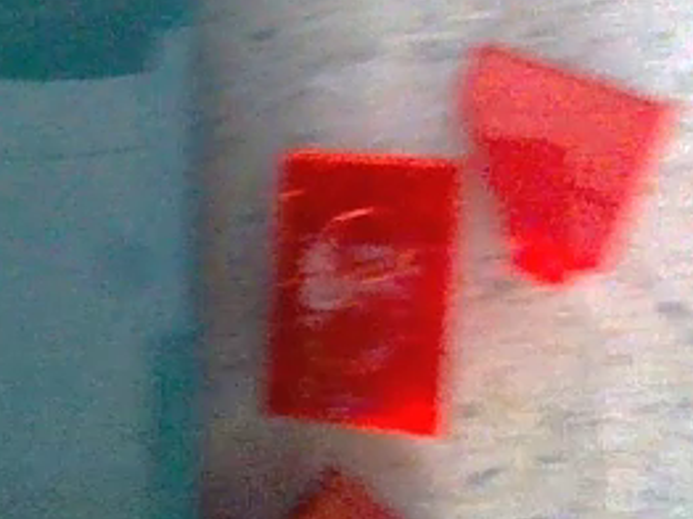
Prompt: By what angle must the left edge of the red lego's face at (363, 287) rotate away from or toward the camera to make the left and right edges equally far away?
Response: turn it 3° toward the camera

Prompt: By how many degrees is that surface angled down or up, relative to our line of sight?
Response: 3° down

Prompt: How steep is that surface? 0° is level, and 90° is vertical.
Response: 1°

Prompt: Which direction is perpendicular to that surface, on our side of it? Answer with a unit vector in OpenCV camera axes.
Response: x=-0.07, y=0.03, z=-1.00

